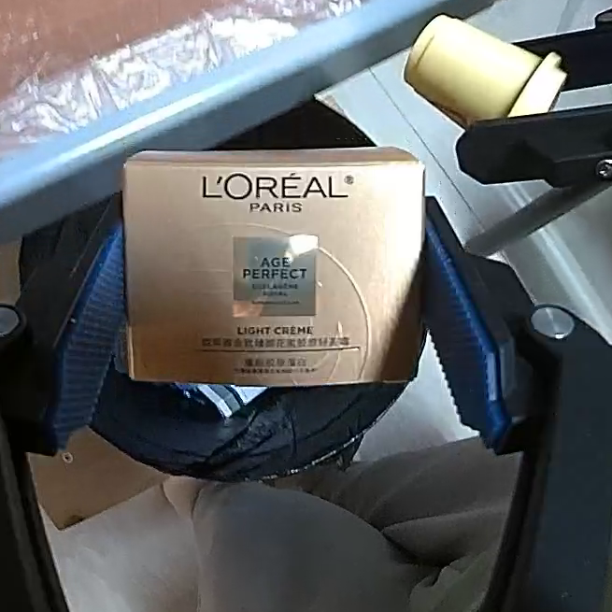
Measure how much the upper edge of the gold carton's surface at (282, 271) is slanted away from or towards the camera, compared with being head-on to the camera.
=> Towards the camera by 5 deg
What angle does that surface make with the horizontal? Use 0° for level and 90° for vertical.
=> 18 deg
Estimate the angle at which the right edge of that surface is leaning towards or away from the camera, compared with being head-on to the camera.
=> Away from the camera by 3 deg
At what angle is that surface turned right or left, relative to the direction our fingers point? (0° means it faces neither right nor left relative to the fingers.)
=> Right by 1 deg
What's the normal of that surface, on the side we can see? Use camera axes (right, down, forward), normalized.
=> (0.09, 0.15, -0.99)
